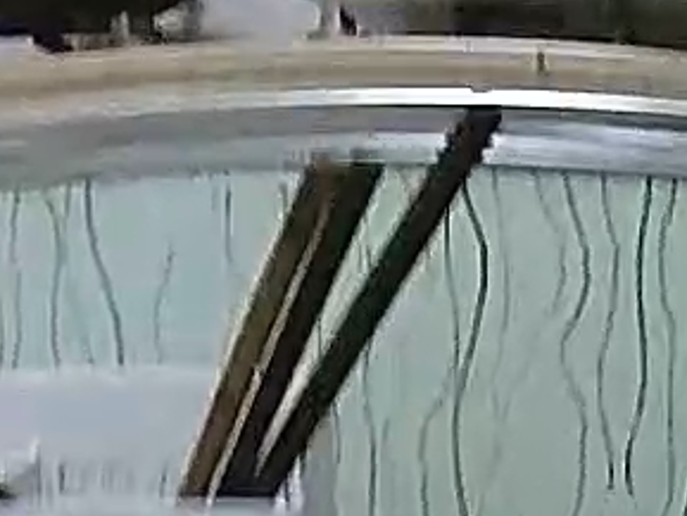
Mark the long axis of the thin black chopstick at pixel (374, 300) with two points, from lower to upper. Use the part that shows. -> (257, 497) and (491, 107)
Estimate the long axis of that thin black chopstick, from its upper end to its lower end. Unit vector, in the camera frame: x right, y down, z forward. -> x=-0.49, y=0.87, z=0.07
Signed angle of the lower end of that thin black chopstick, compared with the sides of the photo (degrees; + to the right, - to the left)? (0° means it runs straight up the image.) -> -31
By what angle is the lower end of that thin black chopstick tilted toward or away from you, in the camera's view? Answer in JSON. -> {"direction": "away", "degrees": 5}
